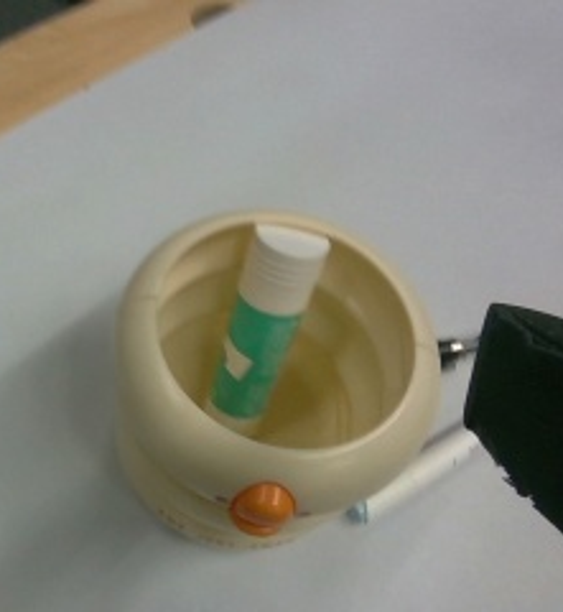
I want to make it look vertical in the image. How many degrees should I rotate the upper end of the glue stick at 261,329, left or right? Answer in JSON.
{"turn": "left", "degrees": 18}
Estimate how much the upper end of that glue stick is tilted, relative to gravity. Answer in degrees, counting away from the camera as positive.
18
